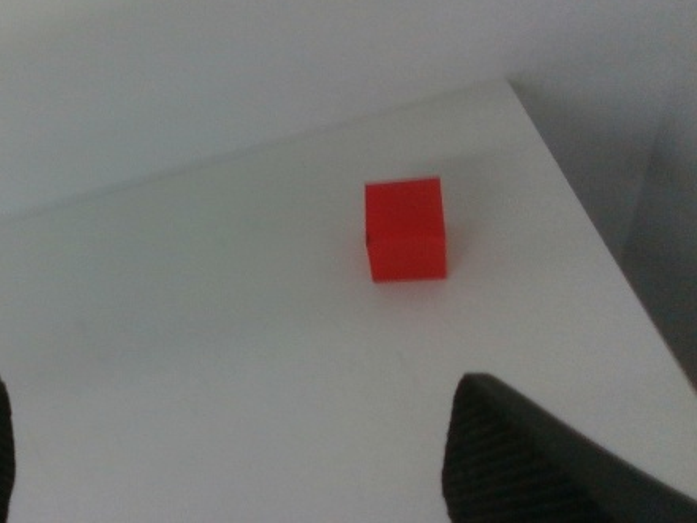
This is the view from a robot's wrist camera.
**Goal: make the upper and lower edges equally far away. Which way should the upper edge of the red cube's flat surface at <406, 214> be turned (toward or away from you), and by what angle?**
Turn it 39° toward me

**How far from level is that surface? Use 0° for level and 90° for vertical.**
2°

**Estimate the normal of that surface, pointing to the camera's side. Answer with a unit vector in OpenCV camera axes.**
(-0.11, -0.58, -0.81)

